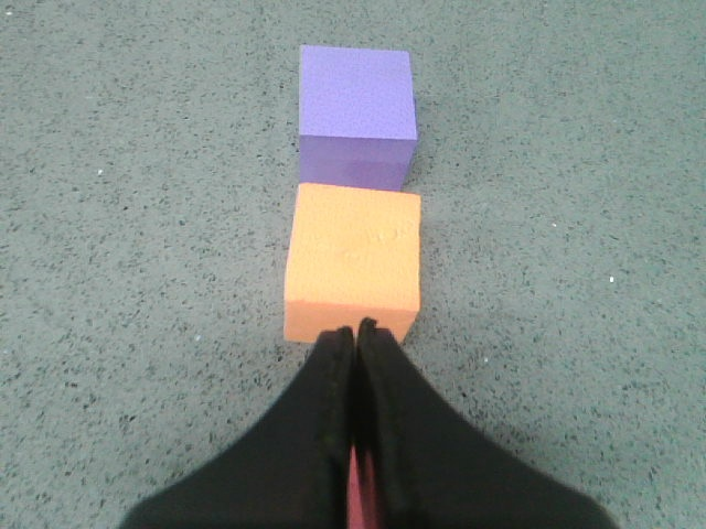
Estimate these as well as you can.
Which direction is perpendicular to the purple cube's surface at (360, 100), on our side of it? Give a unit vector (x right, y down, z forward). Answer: x=0.08, y=-0.40, z=-0.91
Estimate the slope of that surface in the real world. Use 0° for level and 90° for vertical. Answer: 1 deg
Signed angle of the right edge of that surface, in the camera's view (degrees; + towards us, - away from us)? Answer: -7
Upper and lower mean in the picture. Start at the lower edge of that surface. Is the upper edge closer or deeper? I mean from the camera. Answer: Deeper
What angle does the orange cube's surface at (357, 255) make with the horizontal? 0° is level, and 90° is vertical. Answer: 1 deg
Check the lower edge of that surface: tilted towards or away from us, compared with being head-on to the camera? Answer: Towards
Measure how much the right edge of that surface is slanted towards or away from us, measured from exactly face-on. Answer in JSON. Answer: {"direction": "away", "degrees": 6}
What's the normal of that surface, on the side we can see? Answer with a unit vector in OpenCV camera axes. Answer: x=0.08, y=-0.39, z=-0.92
